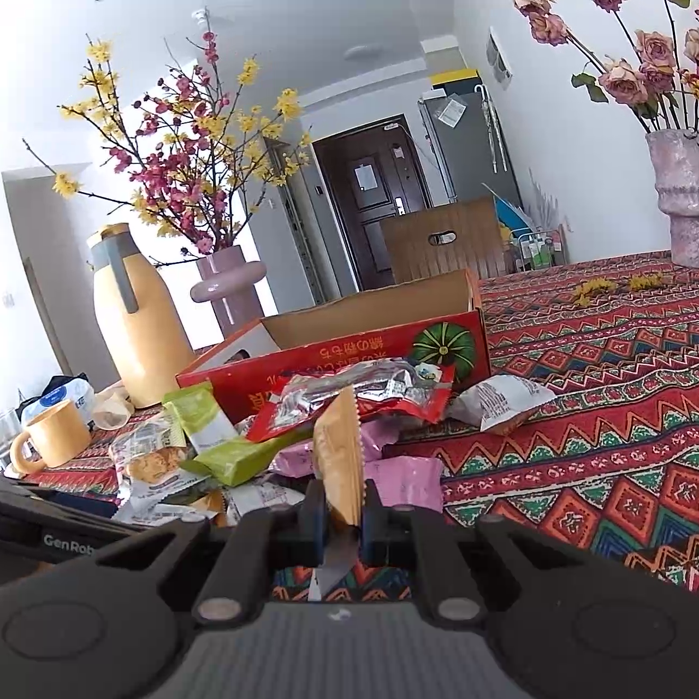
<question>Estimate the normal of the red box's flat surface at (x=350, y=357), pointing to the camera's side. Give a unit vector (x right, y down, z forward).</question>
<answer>(-0.22, 0.37, -0.90)</answer>
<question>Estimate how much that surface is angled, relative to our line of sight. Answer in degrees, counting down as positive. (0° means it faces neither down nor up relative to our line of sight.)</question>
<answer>23</answer>
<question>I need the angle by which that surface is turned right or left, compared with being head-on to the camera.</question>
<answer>left by 14°</answer>
